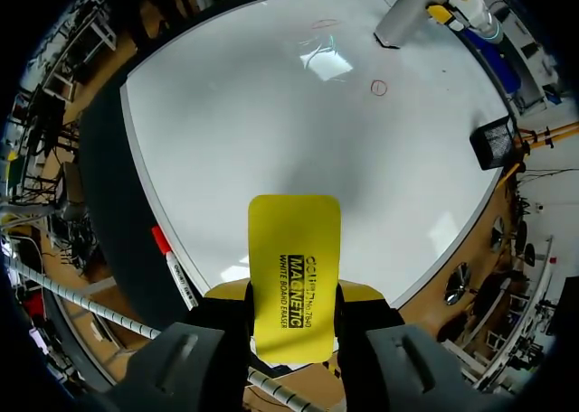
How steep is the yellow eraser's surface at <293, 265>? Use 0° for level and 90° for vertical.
9 deg.

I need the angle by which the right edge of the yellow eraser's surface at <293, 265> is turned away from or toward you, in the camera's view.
Away by 3 deg.

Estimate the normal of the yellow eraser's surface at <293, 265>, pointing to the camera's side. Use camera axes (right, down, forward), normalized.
x=0.03, y=-0.17, z=-0.99

